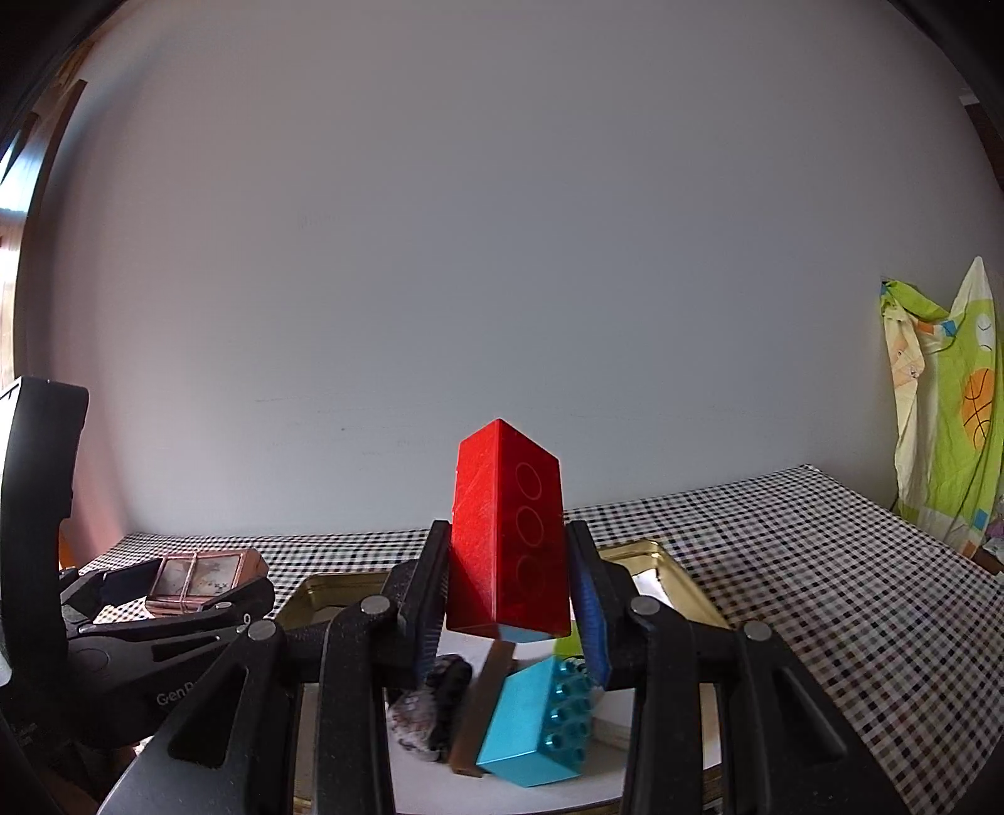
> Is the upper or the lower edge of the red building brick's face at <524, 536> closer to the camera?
The lower edge
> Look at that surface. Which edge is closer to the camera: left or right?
The left edge
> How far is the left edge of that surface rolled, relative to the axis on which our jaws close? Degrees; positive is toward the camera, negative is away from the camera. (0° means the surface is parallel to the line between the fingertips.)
38
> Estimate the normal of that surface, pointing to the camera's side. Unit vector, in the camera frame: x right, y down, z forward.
(0.61, -0.51, -0.60)
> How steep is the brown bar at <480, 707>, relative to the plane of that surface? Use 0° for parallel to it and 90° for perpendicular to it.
14 degrees
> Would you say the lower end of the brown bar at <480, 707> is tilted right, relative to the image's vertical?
No
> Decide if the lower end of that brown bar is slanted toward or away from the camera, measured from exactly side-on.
Toward the camera
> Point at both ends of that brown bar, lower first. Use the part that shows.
<454, 773> and <505, 640>
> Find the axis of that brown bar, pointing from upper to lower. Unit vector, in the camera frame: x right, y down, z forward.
(-0.27, 0.29, -0.92)
